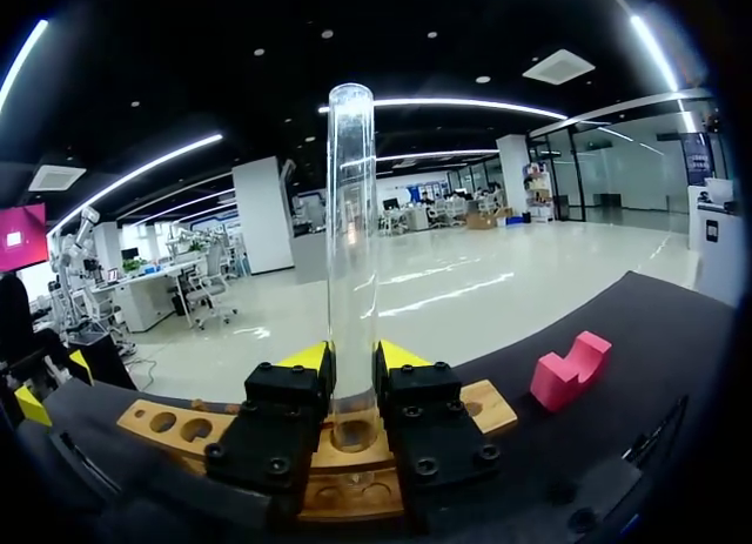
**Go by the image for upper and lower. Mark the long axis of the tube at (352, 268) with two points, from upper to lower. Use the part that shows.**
(352, 83) and (355, 451)

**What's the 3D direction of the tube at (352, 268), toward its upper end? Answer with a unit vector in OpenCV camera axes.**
x=0.00, y=-1.00, z=-0.10

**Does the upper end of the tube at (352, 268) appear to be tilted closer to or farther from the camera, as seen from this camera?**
Closer

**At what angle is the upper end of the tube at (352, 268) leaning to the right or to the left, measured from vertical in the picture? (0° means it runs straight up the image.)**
0 deg

